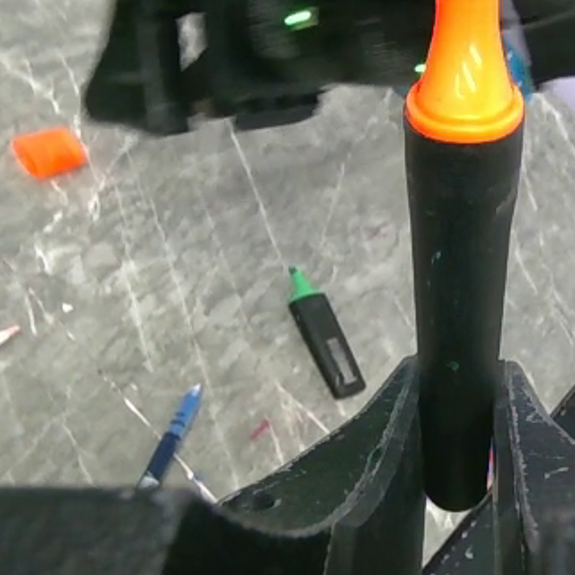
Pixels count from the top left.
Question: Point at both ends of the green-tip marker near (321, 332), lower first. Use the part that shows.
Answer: (352, 395) and (291, 267)

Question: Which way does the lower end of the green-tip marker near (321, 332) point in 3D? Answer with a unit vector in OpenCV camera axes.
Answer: (0.38, 0.84, -0.39)

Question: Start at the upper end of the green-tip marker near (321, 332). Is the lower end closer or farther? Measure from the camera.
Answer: closer

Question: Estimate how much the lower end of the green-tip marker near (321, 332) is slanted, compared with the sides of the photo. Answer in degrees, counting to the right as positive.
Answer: 25

